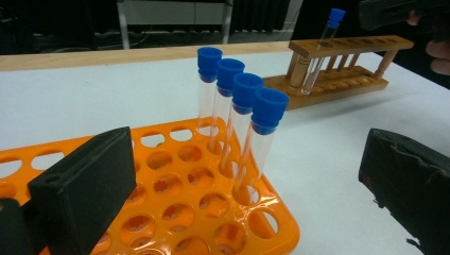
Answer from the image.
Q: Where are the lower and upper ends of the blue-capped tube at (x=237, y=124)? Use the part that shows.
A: (x=223, y=175) and (x=251, y=73)
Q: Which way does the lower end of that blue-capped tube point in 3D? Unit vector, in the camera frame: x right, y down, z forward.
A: (-0.17, 0.75, 0.64)
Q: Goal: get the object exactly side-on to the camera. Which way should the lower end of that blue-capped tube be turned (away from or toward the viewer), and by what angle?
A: Turn it 41 deg toward the viewer.
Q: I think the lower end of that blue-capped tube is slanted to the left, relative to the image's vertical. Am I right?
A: Yes.
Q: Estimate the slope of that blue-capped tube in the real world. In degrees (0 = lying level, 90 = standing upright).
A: 88 deg.
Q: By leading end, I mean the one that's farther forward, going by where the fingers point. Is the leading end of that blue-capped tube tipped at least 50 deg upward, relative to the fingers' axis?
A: No.
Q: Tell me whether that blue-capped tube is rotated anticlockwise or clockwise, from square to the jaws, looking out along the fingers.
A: Clockwise.
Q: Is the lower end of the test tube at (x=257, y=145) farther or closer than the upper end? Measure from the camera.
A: Farther.
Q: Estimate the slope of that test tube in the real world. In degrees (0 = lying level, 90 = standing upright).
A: 89 deg.
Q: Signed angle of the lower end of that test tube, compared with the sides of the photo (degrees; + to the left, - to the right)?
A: 17
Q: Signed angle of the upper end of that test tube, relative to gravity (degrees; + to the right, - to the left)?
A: -1
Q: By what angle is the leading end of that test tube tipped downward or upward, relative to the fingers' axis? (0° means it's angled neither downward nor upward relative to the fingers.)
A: 66 deg down.
